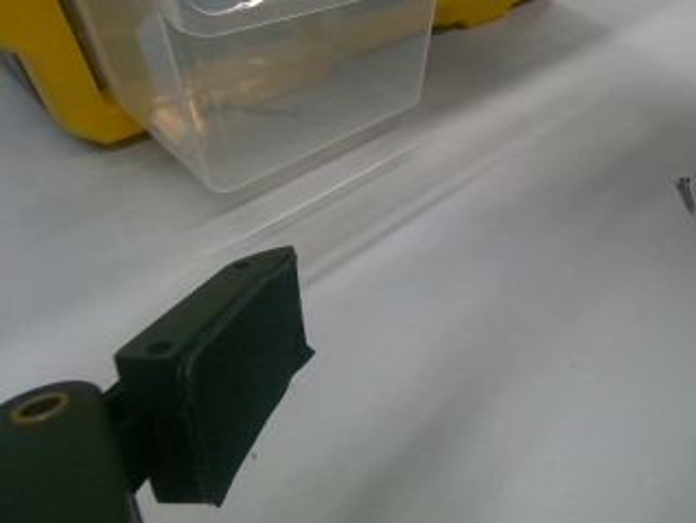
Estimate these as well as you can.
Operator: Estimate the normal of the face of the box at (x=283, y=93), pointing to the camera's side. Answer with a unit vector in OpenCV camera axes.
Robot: x=0.63, y=0.59, z=-0.50
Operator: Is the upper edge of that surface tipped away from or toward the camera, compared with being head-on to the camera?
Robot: toward the camera
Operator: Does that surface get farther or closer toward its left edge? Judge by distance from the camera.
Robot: closer
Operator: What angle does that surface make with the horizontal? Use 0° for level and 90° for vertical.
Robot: 90°
